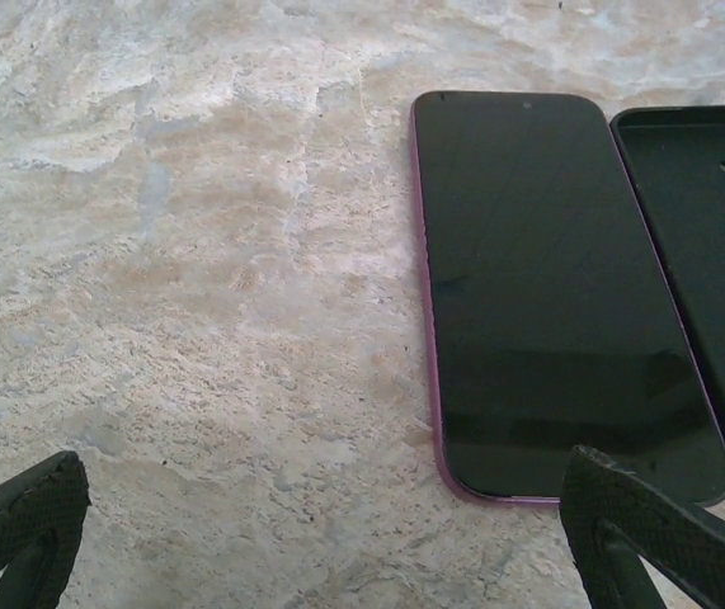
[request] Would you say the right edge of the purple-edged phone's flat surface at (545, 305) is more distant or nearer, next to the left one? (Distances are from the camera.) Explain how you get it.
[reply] Normal (right, down, forward): [0.08, -0.50, -0.86]
Result: more distant
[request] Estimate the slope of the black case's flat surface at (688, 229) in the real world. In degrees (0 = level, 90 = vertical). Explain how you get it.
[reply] Normal (right, down, forward): [0.03, -0.51, -0.86]
Up: [0.09, -0.52, -0.85]
Result: 3 degrees
